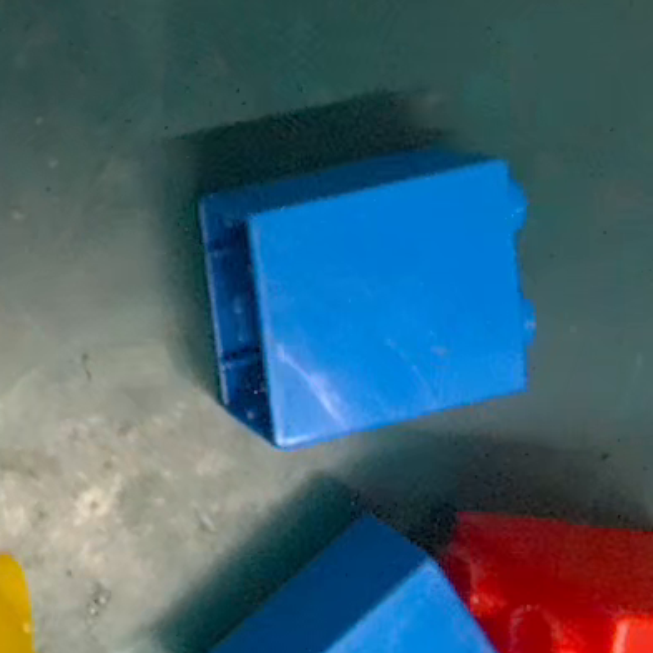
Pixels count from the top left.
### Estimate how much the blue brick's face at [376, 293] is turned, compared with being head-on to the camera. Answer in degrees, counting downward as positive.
17

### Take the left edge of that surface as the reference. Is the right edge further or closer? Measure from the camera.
Further.

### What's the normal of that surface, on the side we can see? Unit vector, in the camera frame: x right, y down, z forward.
(0.50, 0.27, -0.82)

